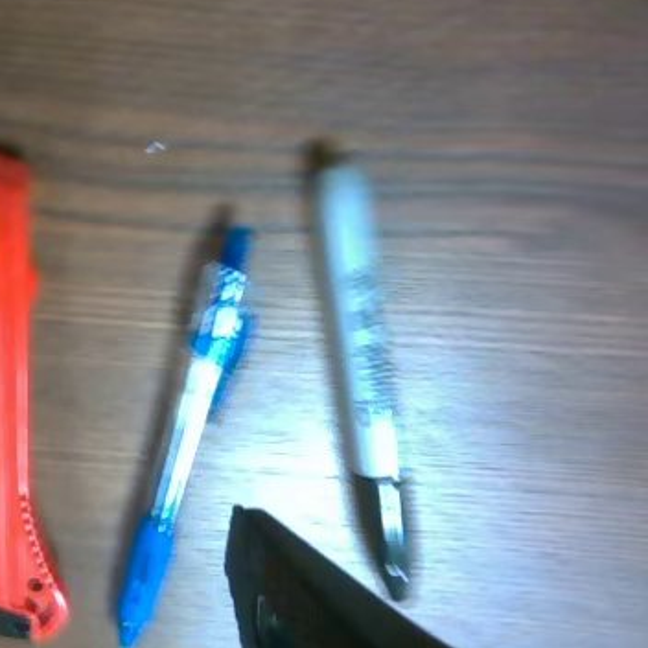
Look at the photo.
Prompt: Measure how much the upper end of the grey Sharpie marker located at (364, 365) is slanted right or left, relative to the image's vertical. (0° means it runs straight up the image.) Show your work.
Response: Ends: upper (338, 150); lower (392, 599)
Result: 7° left

